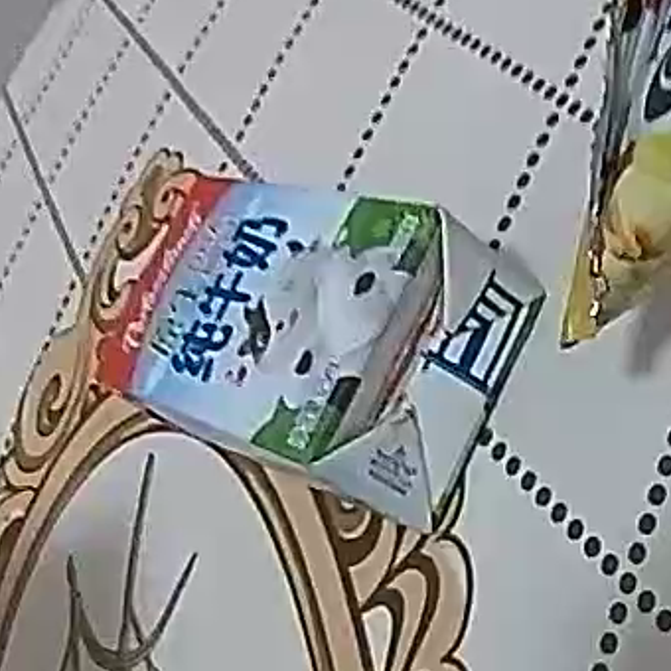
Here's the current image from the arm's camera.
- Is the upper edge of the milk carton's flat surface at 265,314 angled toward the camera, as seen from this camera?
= nope
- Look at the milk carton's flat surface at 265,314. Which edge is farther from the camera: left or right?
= the left edge
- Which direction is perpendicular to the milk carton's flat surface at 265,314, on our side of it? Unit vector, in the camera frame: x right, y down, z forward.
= [-0.69, -0.45, -0.57]
